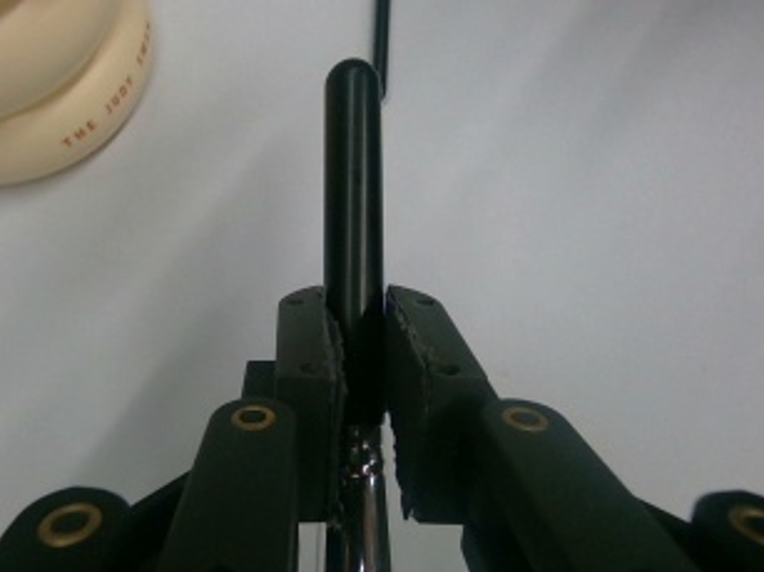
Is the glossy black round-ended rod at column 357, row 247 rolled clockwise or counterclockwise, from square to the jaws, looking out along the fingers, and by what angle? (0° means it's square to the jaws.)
2 deg counterclockwise
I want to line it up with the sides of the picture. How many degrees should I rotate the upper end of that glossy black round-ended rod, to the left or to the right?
Turn it 2 deg to the right
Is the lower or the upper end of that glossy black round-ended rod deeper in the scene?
The upper end
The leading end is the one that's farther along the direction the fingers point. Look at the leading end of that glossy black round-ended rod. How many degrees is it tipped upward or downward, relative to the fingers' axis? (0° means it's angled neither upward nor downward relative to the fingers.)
66 deg upward
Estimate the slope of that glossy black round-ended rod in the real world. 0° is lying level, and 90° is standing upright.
9 deg
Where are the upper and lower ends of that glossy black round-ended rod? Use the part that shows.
column 349, row 60 and column 364, row 424
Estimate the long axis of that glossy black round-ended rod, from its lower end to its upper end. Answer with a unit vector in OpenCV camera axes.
[-0.05, -0.99, 0.12]
